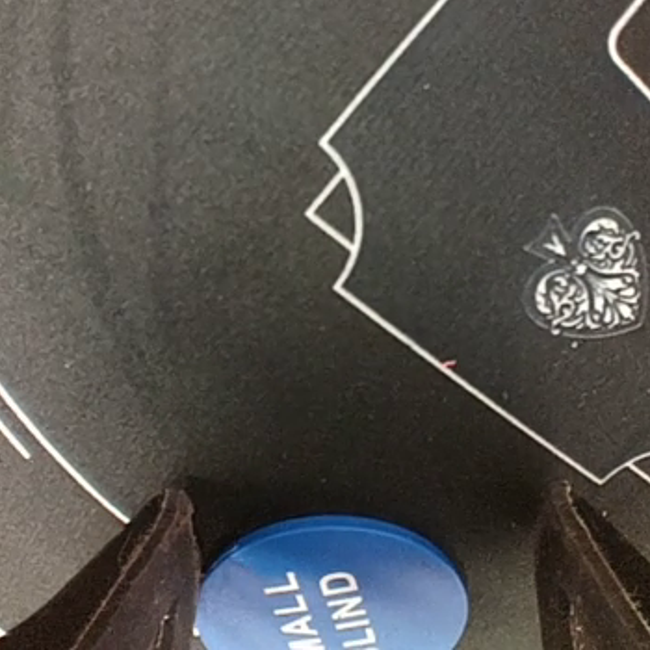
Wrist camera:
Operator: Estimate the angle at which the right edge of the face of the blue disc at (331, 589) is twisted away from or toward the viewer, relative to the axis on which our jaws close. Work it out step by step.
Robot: Normal (right, down, forward): x=0.01, y=0.32, z=-0.95
Line between the fingertips: x=1.00, y=0.00, z=-0.07
Result: 5 deg away
